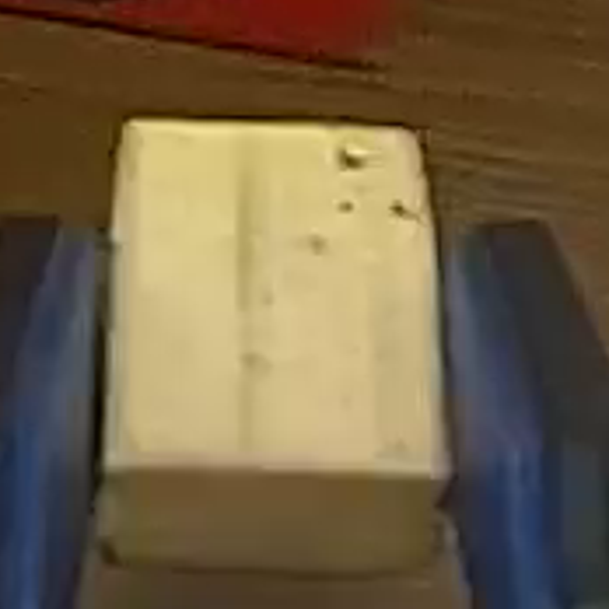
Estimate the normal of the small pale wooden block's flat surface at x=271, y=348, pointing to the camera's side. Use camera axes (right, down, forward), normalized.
x=0.06, y=-0.77, z=-0.64
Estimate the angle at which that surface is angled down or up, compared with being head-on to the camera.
49 degrees up
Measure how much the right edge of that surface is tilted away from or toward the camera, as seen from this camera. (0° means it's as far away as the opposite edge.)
4 degrees away from the camera
